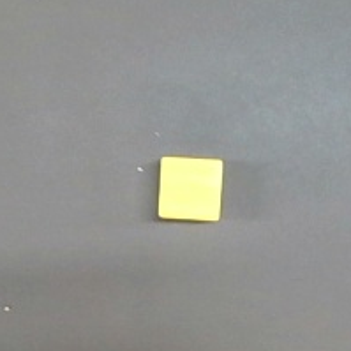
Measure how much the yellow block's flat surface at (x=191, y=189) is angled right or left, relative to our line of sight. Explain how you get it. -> Normal (right, down, forward): x=-0.04, y=0.00, z=-1.00
Result: 1° left
